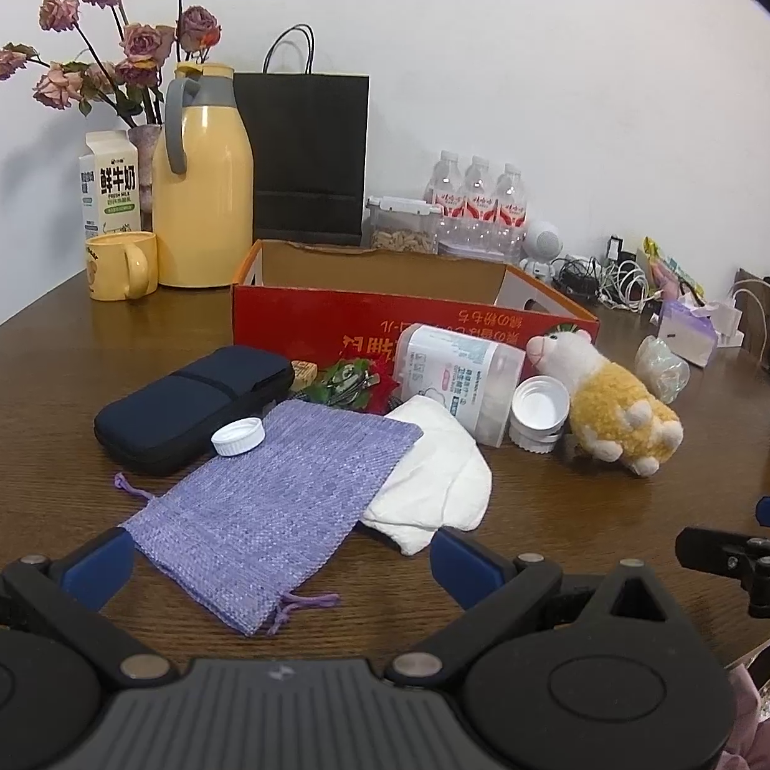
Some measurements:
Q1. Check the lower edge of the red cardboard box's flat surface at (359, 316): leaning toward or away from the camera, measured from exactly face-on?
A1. away from the camera

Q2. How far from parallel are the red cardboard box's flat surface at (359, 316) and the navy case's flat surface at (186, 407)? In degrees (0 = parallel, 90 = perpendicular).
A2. 87 degrees

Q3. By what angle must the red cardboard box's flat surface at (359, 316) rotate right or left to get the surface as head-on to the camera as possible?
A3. turn it 6 degrees left

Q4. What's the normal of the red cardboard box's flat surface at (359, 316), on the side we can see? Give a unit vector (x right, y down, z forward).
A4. (0.14, 0.49, -0.86)

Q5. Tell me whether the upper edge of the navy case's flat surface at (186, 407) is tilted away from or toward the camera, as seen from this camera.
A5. away from the camera

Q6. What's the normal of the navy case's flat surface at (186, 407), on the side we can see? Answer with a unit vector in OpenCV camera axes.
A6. (0.12, -0.84, -0.53)

